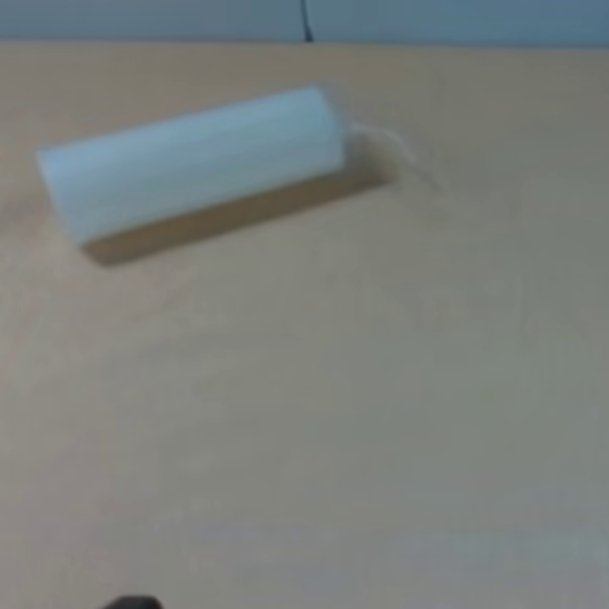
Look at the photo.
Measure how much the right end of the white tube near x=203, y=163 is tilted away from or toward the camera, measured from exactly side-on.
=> 6 degrees away
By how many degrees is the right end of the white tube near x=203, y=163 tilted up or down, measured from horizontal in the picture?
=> 15 degrees up
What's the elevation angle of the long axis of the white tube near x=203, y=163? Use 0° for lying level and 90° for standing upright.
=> 2 degrees
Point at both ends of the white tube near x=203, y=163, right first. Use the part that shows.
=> x=342, y=126 and x=52, y=202
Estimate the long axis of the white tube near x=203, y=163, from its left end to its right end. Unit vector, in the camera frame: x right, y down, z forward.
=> (0.94, -0.32, 0.15)
